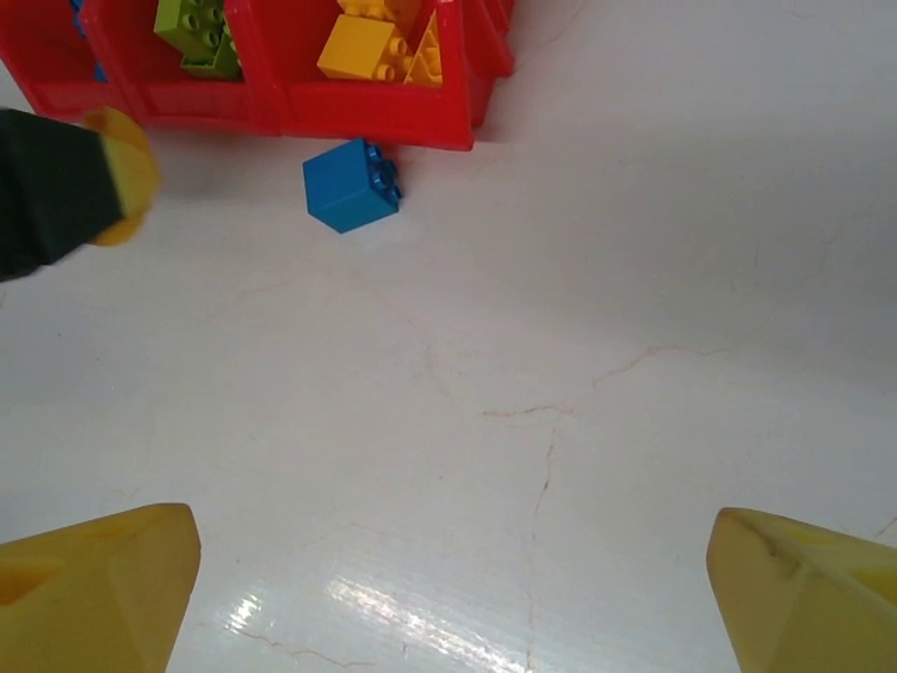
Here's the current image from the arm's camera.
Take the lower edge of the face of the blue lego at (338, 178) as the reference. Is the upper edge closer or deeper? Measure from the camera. deeper
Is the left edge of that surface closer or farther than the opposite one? farther
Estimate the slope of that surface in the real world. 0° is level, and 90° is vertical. 1 degree
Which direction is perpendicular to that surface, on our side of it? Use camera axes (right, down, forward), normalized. x=-0.37, y=-0.16, z=-0.91
